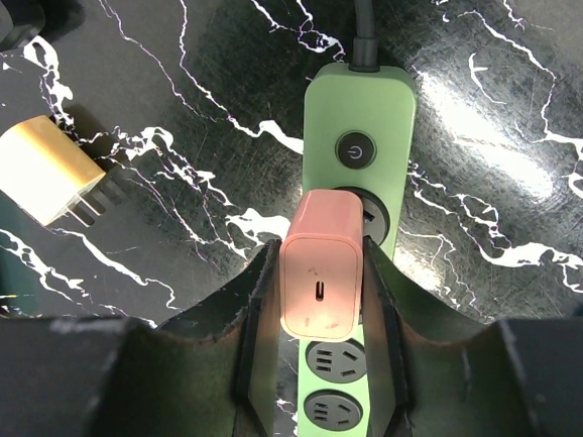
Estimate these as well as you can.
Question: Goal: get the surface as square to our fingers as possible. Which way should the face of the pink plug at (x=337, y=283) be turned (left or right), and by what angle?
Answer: turn it 8 deg right

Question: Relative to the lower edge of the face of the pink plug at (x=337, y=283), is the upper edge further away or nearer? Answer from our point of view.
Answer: nearer

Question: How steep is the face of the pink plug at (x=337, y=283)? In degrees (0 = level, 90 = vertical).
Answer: 8 deg

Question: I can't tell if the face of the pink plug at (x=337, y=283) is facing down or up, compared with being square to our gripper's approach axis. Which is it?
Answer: up

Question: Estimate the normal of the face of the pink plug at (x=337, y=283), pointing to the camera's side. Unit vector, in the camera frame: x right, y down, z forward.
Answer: [-0.20, 0.35, -0.92]

